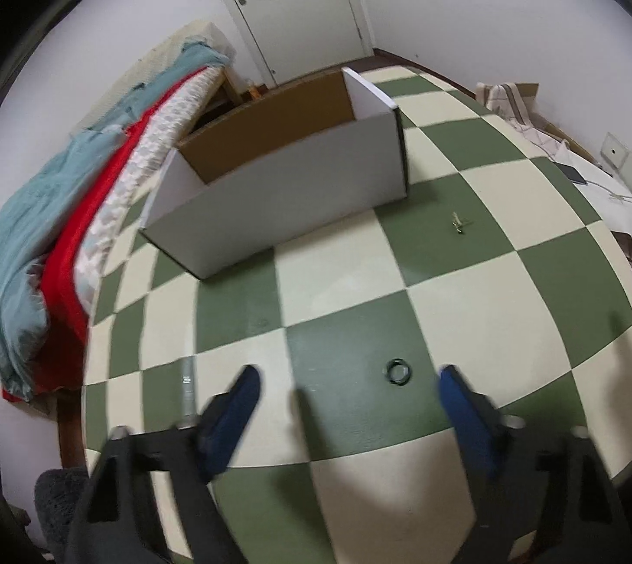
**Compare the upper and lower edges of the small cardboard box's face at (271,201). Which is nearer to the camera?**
upper

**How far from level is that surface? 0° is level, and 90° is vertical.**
90 degrees

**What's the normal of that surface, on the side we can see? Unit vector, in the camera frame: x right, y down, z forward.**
(0.20, 0.82, -0.54)

